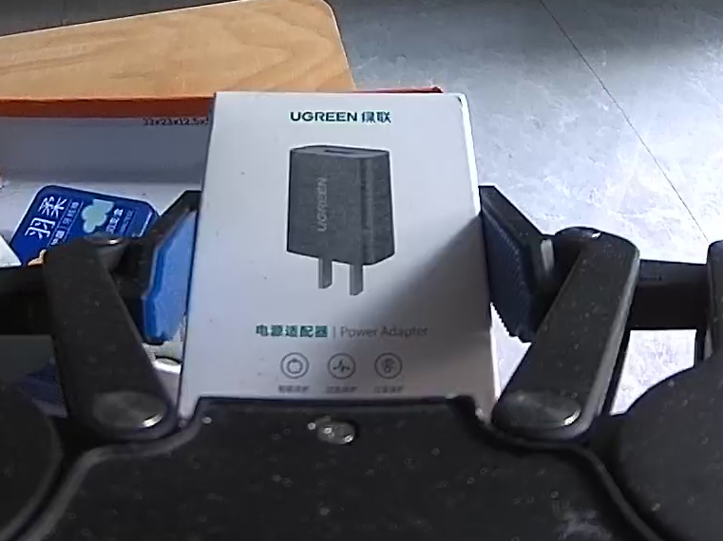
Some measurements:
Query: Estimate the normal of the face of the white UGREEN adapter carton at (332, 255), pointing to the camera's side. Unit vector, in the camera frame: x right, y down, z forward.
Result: [0.01, -0.43, -0.90]
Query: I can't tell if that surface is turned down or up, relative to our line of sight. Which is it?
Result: up
